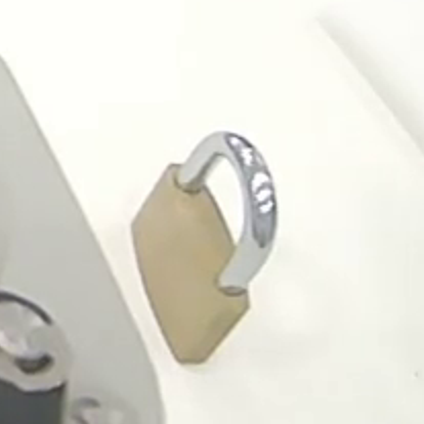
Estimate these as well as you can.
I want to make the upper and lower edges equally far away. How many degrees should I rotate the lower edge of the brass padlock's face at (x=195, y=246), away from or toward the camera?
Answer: Turn it toward the camera by 4 deg.
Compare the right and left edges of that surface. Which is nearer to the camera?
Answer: Right.
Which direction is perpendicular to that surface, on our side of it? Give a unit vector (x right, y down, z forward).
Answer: (-0.80, 0.03, -0.60)
